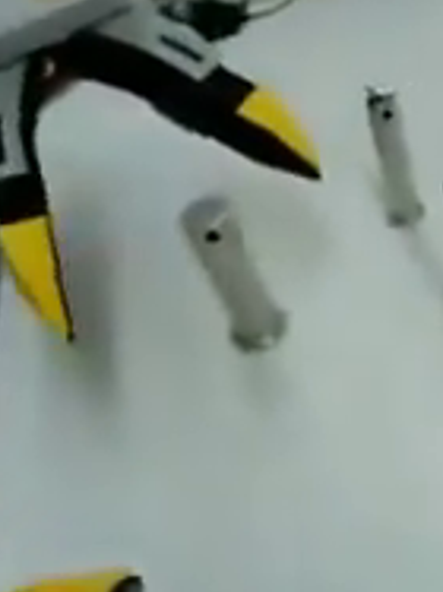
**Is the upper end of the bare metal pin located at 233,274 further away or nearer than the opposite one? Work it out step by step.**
Ends: upper 199,200; lower 269,347
Axis, lower to upper (right, down, forward): [-0.36, -0.68, -0.64]
Result: nearer

